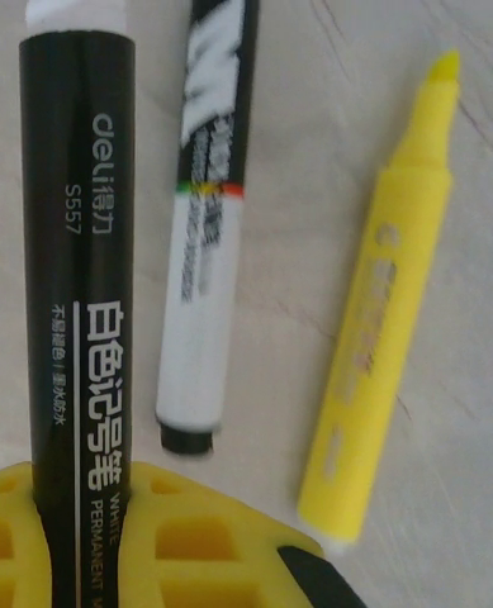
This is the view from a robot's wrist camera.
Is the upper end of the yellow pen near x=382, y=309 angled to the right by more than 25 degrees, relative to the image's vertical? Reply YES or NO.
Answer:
NO
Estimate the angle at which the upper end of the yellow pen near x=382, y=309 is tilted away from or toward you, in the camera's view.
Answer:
4 degrees toward me
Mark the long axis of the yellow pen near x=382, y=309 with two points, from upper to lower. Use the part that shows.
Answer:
x=447, y=51 and x=324, y=540
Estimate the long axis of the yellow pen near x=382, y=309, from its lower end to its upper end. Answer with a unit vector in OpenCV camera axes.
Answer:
[0.19, -0.98, -0.10]
